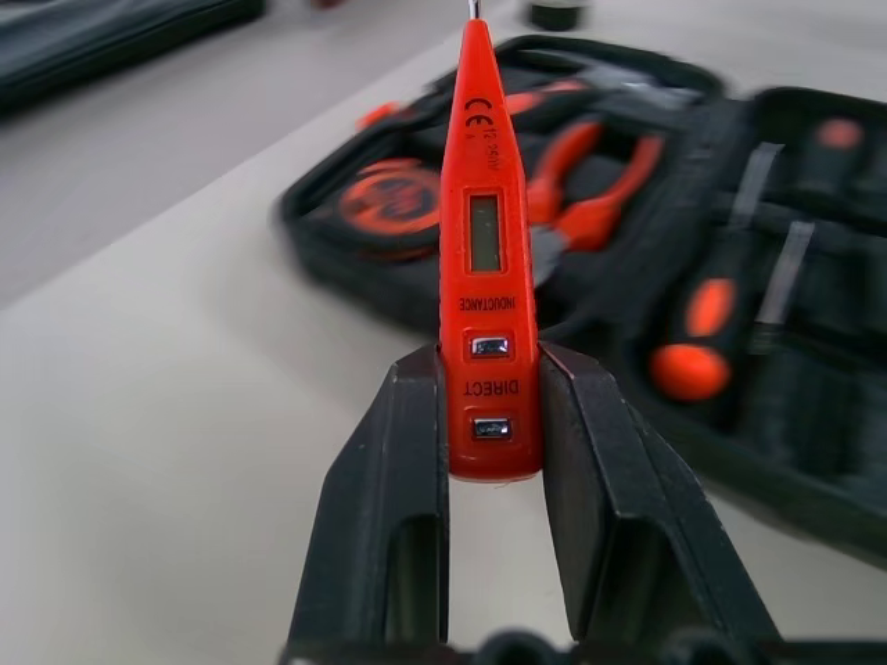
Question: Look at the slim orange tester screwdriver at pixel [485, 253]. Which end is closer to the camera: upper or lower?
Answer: the lower end

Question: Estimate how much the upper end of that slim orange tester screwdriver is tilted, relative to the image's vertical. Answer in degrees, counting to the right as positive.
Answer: -3

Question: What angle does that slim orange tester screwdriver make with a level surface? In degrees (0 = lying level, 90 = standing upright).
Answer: 23 deg

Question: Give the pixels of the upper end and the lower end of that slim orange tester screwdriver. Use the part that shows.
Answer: [473, 0] and [495, 481]

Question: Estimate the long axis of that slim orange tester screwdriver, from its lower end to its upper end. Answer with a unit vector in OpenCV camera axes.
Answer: x=-0.02, y=-0.95, z=0.31

